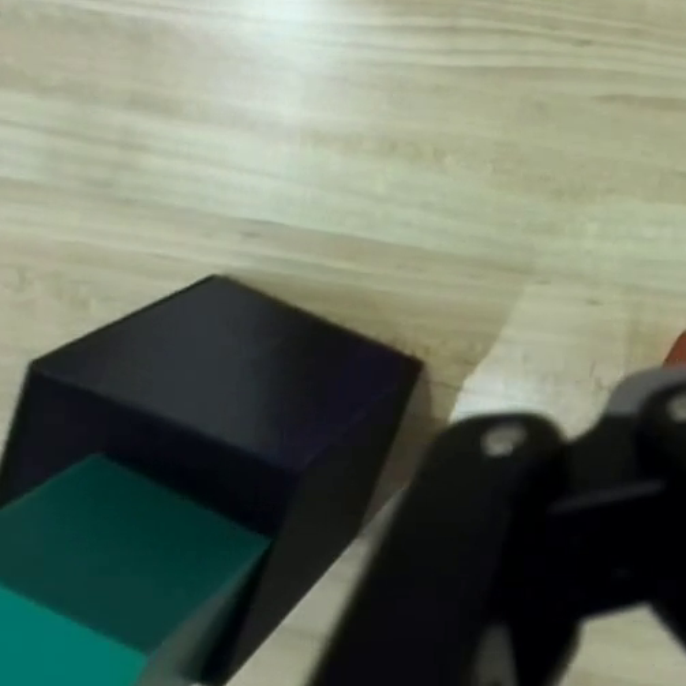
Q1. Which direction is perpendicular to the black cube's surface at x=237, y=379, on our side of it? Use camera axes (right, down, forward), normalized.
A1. (0.24, -0.83, -0.50)

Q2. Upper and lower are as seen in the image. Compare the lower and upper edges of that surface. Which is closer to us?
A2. Lower

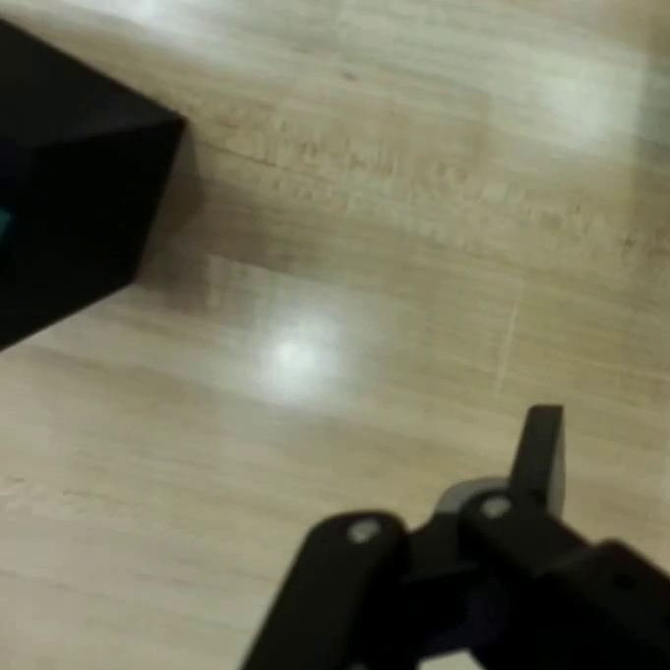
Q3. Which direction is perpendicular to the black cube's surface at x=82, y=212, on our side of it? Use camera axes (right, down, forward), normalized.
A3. (0.88, 0.46, -0.13)

